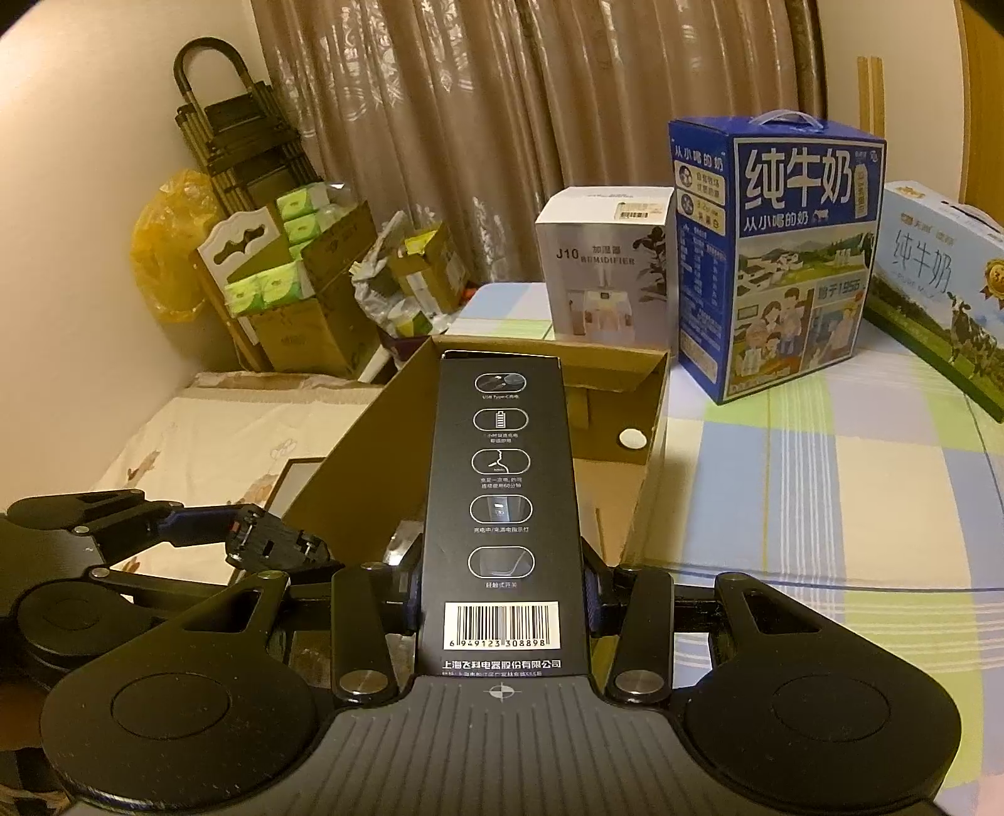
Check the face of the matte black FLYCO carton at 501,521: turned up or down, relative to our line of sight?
up
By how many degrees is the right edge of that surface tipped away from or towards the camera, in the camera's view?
2 deg towards the camera
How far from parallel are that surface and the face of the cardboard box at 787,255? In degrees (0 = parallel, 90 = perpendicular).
80 deg
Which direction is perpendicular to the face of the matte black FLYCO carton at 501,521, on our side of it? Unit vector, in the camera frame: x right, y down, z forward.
x=-0.03, y=-0.67, z=-0.74
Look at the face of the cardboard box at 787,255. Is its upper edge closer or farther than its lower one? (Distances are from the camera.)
closer
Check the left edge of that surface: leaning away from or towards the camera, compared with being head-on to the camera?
towards the camera
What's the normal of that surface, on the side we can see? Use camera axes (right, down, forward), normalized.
x=0.21, y=0.60, z=-0.78
